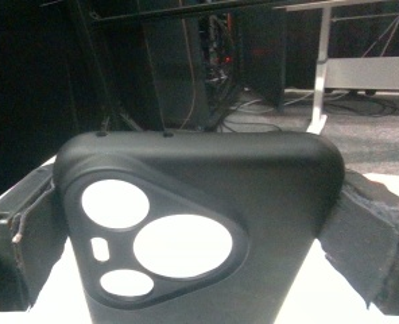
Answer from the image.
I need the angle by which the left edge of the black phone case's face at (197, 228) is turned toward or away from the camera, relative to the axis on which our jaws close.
1° away from the camera
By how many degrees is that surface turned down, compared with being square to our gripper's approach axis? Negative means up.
9
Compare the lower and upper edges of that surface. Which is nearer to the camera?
the upper edge
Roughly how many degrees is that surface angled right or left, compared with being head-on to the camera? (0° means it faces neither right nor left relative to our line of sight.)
7° right
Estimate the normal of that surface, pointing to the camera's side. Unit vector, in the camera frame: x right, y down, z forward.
[0.11, 0.45, -0.88]
